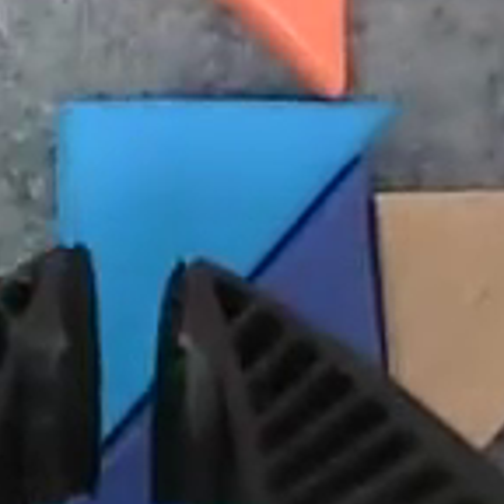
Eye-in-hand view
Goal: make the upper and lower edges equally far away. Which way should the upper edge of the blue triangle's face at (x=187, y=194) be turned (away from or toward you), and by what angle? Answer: turn it toward me by 3°
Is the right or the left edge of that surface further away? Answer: right
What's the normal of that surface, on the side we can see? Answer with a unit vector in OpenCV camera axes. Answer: (0.22, -0.01, -0.98)
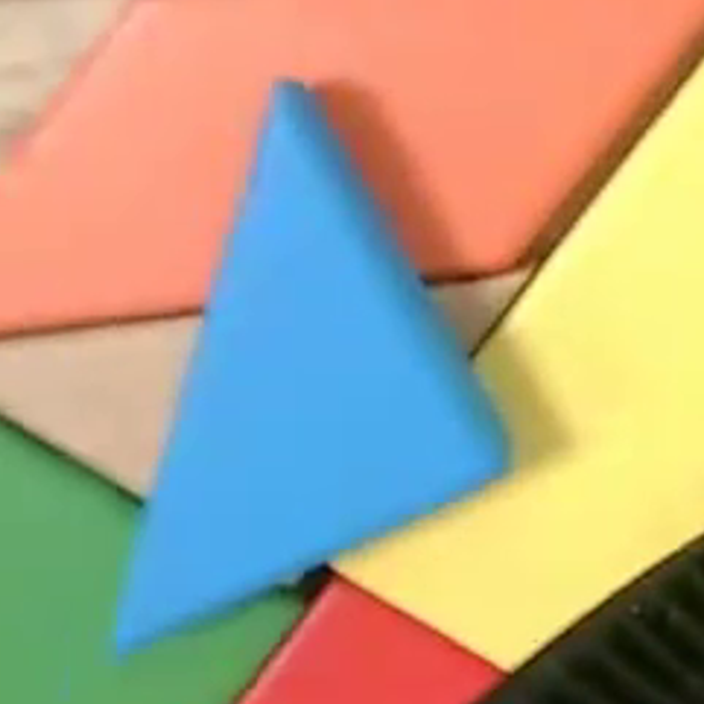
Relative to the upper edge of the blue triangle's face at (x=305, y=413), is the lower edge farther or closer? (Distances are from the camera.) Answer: farther
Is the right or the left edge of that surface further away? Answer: left
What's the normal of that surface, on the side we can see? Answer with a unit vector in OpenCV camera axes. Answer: (-0.31, 0.21, -0.92)
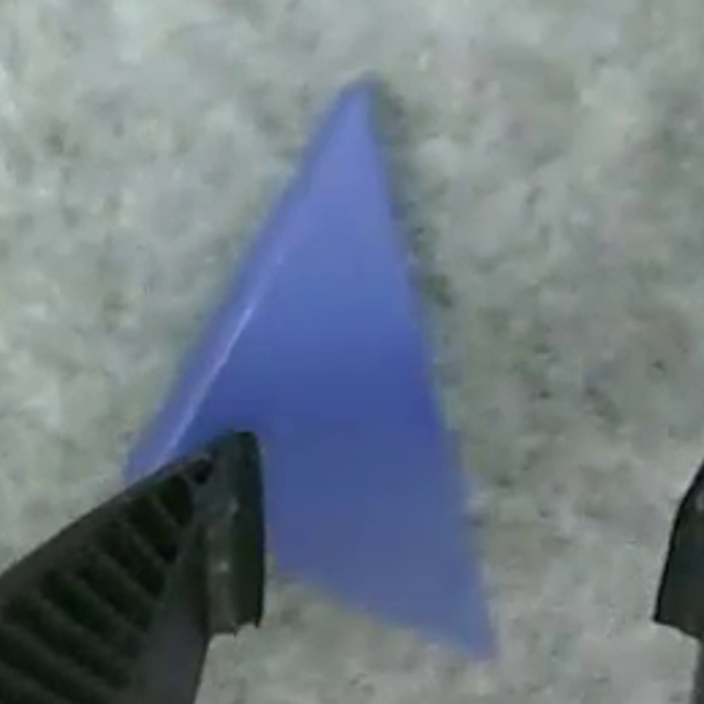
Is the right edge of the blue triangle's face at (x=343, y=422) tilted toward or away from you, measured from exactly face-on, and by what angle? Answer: away by 7°
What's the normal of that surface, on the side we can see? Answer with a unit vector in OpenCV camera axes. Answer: (0.11, 0.41, -0.90)
